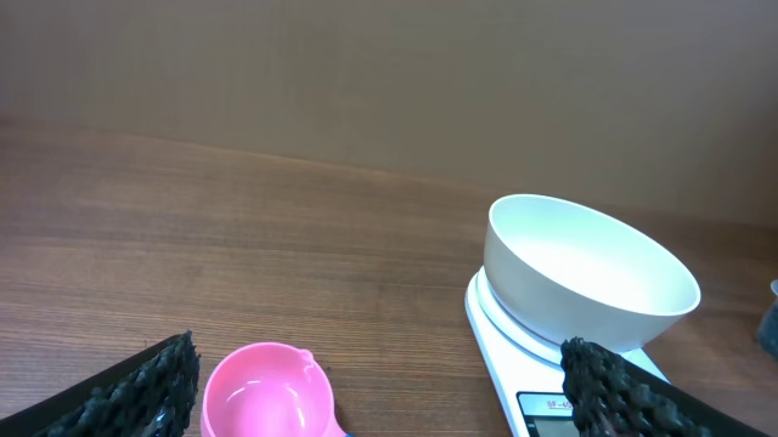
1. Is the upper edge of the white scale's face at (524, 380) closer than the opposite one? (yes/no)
No.
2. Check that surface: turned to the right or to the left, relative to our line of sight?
To the right.
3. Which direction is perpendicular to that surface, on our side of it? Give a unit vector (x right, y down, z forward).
x=0.15, y=-0.82, z=-0.55
